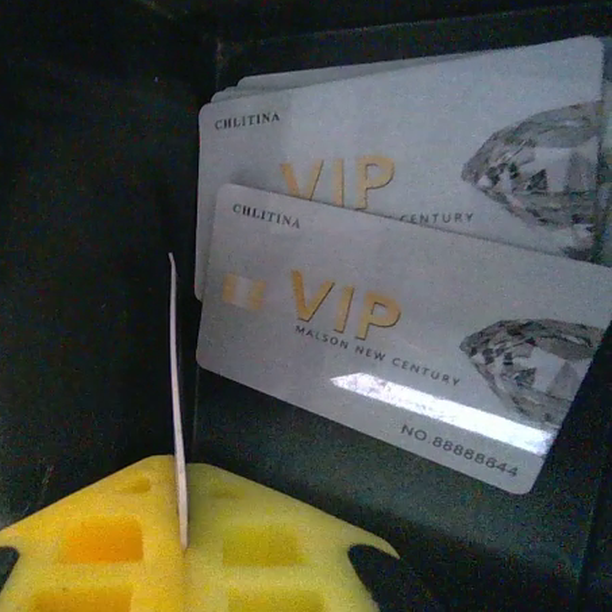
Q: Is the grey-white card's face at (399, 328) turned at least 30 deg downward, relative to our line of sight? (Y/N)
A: N
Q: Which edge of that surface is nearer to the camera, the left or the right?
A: Right.
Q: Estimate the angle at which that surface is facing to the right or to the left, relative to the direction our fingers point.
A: Left by 34 deg.
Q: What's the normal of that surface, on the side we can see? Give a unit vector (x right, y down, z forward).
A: [-0.34, 0.21, -0.92]
